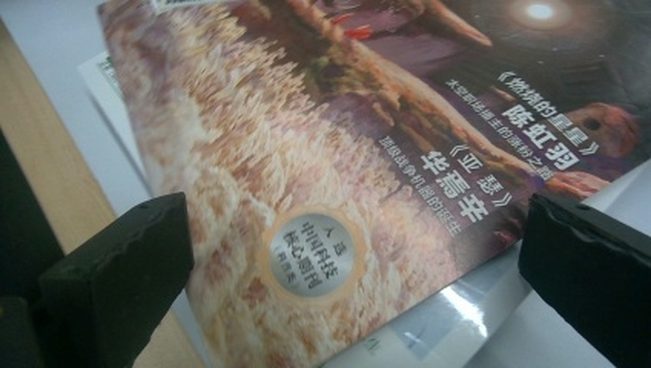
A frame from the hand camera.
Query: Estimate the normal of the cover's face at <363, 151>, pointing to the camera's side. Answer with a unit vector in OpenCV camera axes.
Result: (-0.09, -0.42, -0.90)
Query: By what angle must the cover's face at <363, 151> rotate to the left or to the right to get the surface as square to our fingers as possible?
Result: Turn it right by 8 degrees.
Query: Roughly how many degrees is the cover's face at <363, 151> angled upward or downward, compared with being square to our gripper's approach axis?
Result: Up by 43 degrees.
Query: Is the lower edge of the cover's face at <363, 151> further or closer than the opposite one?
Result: Closer.
